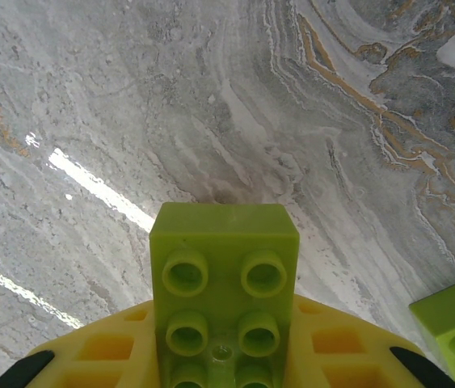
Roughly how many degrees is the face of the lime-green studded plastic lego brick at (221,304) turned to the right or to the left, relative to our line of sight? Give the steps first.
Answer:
Normal (right, down, forward): [0.04, 0.23, -0.97]
Result: 2° right
